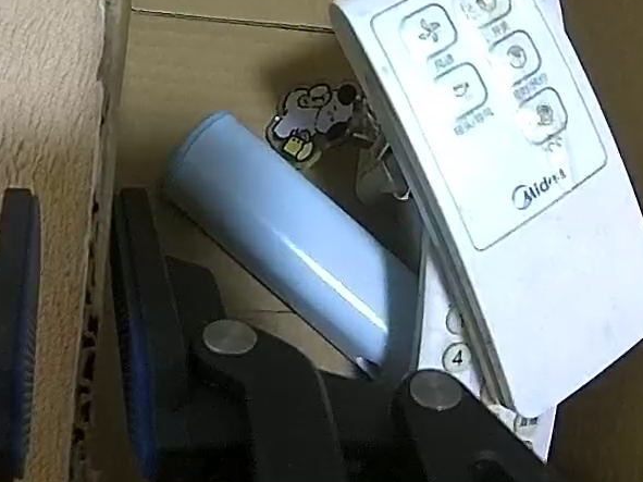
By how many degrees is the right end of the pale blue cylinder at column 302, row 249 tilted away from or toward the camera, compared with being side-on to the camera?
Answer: Away from the camera by 3 deg.
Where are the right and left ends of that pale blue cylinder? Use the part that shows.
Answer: column 418, row 360 and column 185, row 138
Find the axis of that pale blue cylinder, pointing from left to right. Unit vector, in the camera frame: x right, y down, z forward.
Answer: x=0.73, y=0.68, z=0.07
